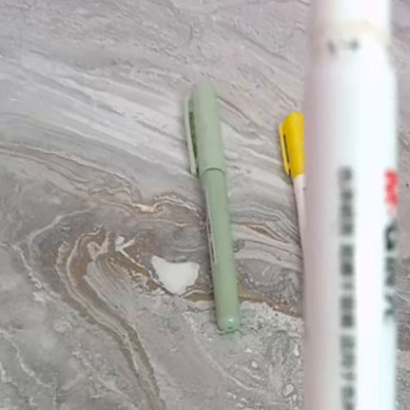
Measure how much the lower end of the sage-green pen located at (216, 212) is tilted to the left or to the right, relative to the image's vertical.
8° right
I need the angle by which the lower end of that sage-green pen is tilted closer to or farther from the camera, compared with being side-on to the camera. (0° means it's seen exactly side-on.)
41° closer
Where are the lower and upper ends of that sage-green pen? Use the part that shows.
(233, 332) and (198, 83)
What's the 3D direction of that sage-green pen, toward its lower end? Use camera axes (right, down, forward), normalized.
[0.09, 0.76, -0.64]
